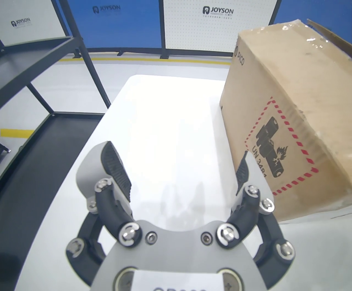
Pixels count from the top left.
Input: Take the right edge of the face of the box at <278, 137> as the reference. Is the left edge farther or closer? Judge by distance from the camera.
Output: farther
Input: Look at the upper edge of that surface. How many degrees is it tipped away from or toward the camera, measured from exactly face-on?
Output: 0 degrees
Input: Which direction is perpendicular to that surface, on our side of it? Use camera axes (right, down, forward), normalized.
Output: [-1.00, 0.02, 0.05]
